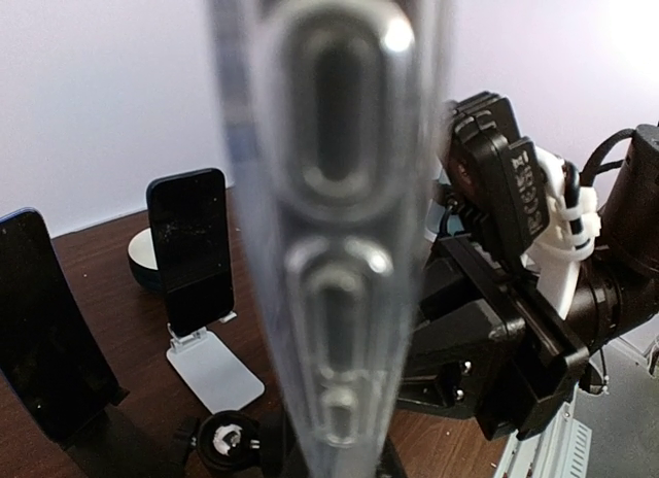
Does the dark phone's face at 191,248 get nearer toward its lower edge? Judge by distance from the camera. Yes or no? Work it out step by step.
Normal (right, down, forward): [0.75, 0.30, -0.59]
Result: No
